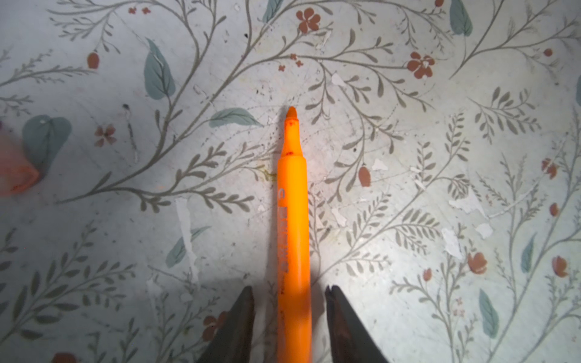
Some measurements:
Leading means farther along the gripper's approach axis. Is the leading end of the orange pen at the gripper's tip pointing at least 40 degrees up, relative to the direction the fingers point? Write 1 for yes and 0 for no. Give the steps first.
Ends: upper [291, 106]; lower [294, 362]
Axis, lower to upper (right, down, forward): [-0.01, -0.99, 0.16]
Fingers: [-0.01, -0.45, 0.89]
Result: 1
